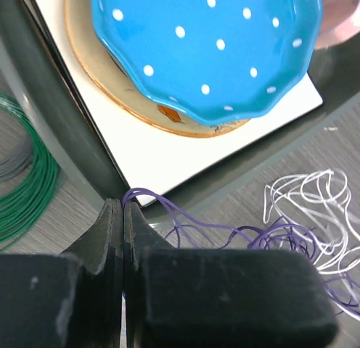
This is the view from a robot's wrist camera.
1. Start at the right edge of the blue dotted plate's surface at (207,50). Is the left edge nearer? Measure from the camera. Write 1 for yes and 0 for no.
1
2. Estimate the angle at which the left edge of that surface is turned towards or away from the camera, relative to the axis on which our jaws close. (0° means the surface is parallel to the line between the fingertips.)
Towards by 16°.
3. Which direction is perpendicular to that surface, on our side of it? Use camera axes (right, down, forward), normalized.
[0.45, 0.02, -0.89]
